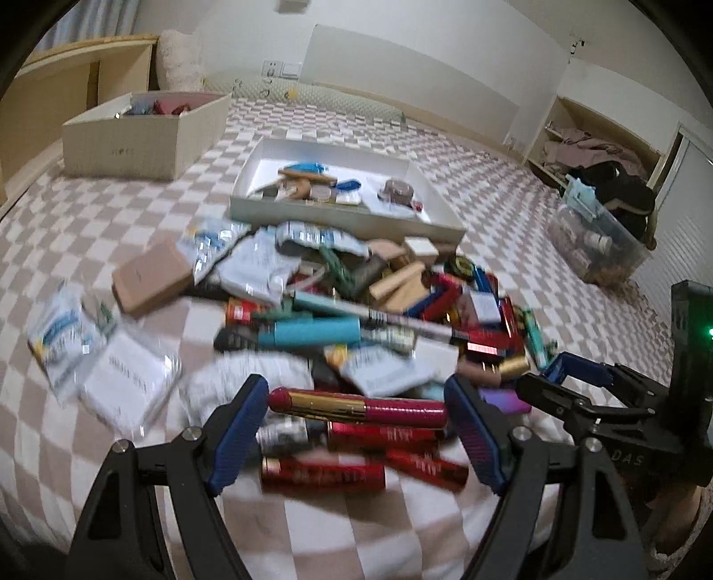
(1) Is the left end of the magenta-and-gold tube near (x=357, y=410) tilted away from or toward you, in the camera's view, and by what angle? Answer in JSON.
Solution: {"direction": "away", "degrees": 2}
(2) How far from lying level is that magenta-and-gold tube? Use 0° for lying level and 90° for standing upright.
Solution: 14 degrees.
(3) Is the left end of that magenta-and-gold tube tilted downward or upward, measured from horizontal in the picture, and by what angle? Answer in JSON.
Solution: {"direction": "up", "degrees": 5}
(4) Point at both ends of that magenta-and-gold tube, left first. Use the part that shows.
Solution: (x=268, y=398) and (x=446, y=415)
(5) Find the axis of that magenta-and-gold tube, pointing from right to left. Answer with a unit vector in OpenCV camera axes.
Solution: [-0.99, -0.08, 0.07]
